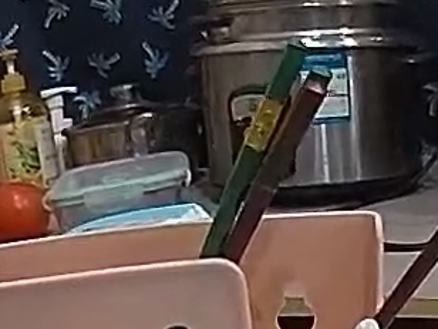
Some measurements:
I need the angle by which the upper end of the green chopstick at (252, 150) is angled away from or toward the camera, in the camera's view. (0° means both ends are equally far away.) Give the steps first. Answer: Ends: upper (298, 44); lower (209, 258)
Axis, lower to upper (right, down, forward): (0.32, -0.90, -0.30)
Result: 16° toward
